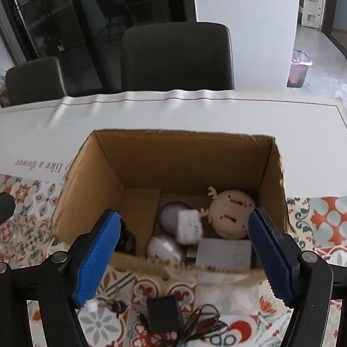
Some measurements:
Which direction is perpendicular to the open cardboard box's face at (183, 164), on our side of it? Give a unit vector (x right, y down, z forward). [-0.18, 0.83, -0.53]
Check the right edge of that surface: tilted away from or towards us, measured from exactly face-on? Towards.
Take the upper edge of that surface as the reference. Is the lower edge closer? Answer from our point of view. No.
